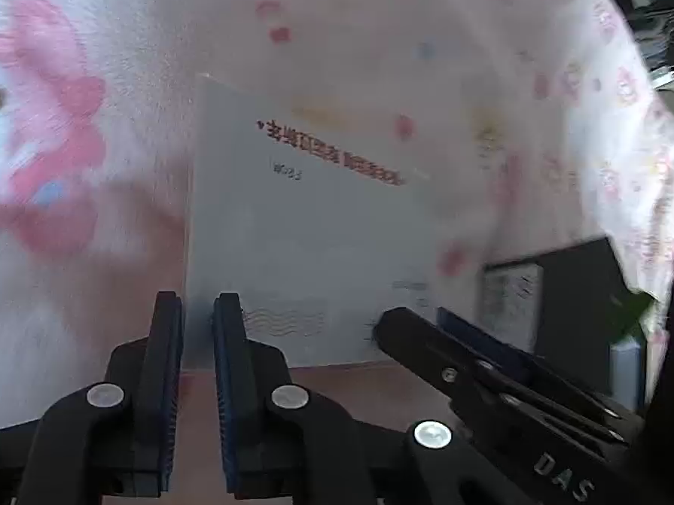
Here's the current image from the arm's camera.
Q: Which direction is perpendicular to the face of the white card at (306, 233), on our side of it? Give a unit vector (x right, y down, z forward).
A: x=0.74, y=-0.05, z=-0.68
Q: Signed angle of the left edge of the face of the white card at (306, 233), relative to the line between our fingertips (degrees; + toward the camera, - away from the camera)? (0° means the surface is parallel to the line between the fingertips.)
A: 29
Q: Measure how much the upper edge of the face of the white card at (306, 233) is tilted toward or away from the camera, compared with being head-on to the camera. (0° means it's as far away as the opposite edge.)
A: 7° away
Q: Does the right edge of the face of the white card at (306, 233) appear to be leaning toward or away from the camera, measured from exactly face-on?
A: away
